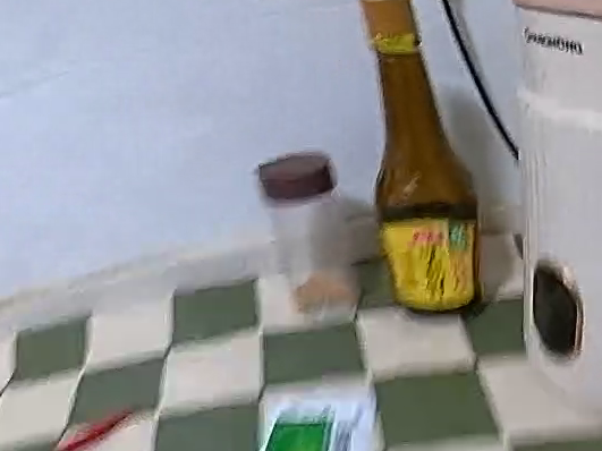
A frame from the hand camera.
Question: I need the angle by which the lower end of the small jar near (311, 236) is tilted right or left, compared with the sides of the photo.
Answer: 13° right.

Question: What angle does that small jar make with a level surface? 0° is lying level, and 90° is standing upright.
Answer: 90°.

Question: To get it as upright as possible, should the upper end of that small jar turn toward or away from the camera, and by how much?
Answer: 0°.

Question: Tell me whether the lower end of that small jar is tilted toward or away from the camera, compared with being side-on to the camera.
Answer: Away.

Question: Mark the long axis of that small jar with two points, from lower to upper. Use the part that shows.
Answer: (329, 319) and (290, 154)

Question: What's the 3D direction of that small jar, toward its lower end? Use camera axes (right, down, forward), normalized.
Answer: x=0.19, y=0.89, z=0.41

